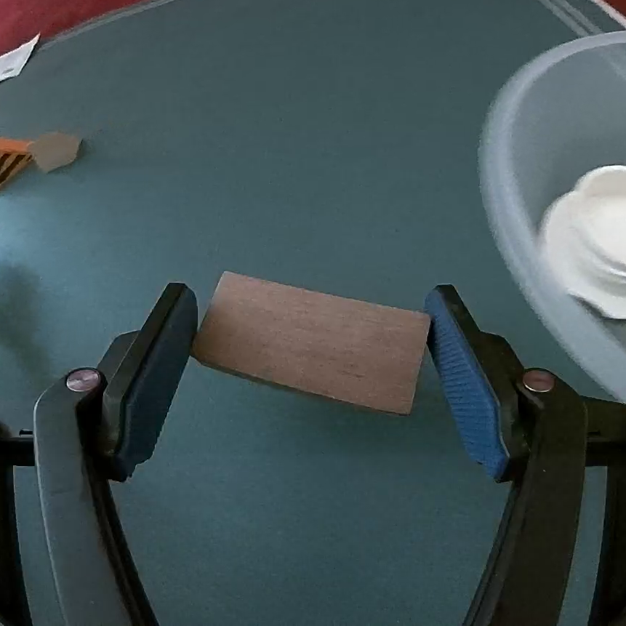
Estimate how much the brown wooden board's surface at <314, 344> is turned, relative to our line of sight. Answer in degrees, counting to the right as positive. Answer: -8
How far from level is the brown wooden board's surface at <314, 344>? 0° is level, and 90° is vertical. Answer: 13°
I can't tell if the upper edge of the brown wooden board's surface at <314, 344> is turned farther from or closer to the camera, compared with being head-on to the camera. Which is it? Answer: Farther
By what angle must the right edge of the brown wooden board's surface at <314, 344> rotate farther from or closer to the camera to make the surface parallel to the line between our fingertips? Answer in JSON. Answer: {"turn": "farther", "degrees": 9}
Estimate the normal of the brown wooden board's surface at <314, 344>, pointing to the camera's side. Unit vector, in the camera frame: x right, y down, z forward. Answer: (-0.14, -0.28, -0.95)
